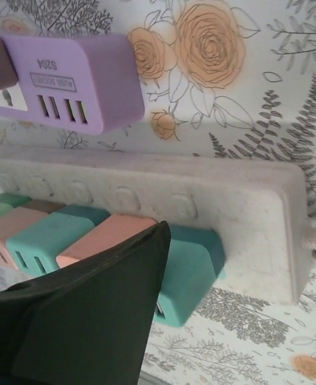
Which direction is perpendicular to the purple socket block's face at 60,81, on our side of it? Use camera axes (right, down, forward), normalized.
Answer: [-0.62, 0.49, -0.61]
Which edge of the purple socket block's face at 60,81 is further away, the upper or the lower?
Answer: Lower.
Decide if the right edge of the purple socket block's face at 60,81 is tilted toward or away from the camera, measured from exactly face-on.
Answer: Toward.
